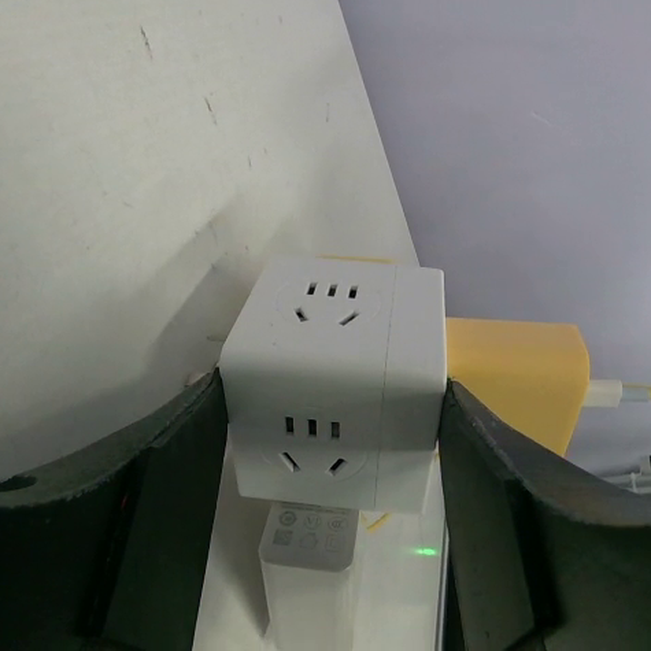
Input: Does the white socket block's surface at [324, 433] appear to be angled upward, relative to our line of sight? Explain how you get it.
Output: Normal (right, down, forward): x=-0.15, y=0.53, z=-0.83
Result: No
